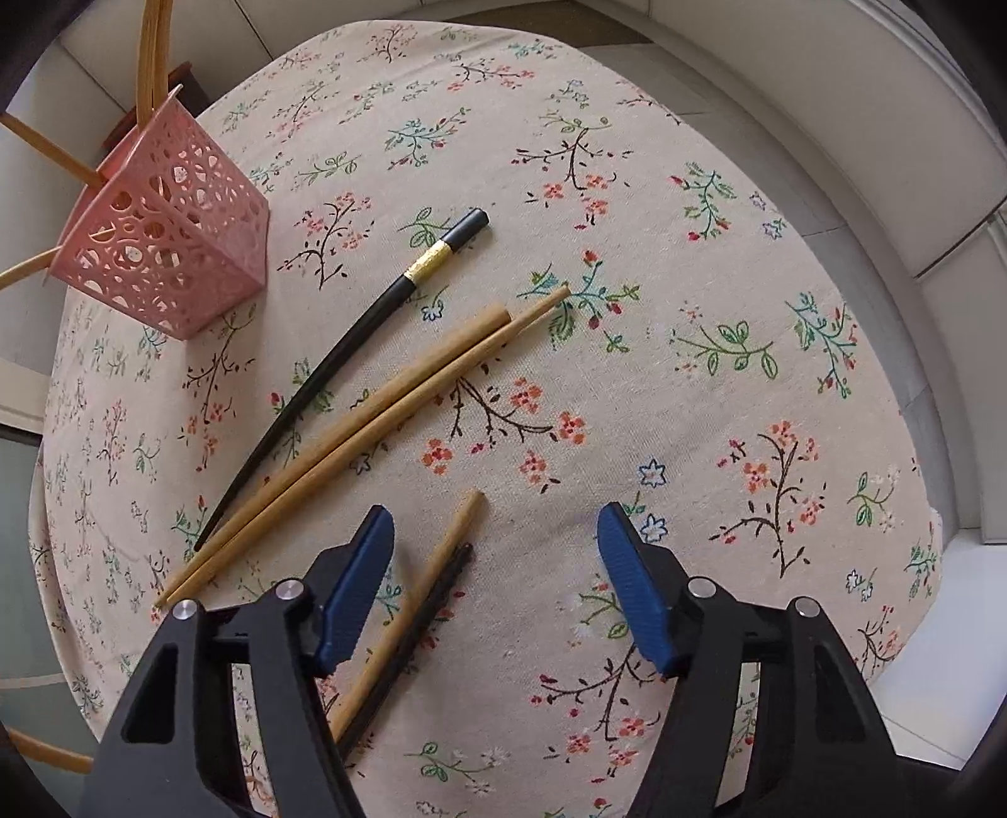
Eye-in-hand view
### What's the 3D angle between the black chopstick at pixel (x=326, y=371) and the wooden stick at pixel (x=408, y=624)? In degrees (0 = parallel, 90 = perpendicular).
15 degrees

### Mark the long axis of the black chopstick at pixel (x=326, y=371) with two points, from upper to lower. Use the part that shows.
(x=486, y=213) and (x=195, y=551)

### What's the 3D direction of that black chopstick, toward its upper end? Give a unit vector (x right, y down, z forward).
x=0.69, y=-0.72, z=0.06

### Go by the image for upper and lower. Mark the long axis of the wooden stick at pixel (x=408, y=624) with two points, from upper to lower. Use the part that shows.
(x=484, y=494) and (x=332, y=749)

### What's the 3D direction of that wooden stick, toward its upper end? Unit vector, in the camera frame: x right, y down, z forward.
x=0.49, y=-0.86, z=0.13

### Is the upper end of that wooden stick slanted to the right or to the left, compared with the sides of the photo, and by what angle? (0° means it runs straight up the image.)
Right by 31 degrees

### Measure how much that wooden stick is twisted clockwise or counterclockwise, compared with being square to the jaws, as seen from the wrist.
CW by 31 degrees

